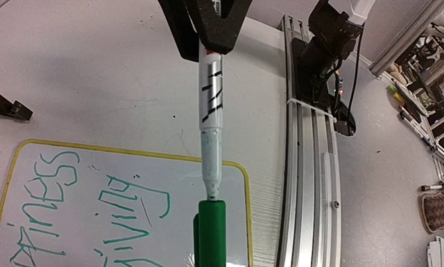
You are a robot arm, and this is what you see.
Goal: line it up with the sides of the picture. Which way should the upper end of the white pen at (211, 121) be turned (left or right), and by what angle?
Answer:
Turn it 1 deg right
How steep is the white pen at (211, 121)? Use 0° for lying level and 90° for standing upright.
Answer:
29 deg
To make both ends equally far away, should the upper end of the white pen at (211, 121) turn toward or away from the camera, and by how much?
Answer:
Turn it 7 deg toward the camera
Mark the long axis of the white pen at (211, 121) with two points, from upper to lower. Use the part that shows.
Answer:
(210, 43) and (212, 200)
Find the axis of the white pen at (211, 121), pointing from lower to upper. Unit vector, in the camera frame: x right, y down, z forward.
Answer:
(-0.01, -1.00, 0.05)
